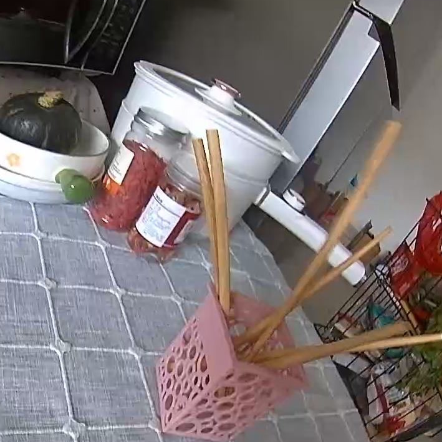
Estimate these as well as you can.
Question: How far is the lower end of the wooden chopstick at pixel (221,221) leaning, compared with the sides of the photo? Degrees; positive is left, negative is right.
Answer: -4

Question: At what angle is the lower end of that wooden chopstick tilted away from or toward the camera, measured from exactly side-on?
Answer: 11 deg away from the camera.

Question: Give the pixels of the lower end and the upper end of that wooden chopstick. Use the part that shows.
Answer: (224,314) and (211,129)

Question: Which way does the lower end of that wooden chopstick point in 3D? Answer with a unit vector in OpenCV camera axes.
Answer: x=0.03, y=0.98, z=0.17

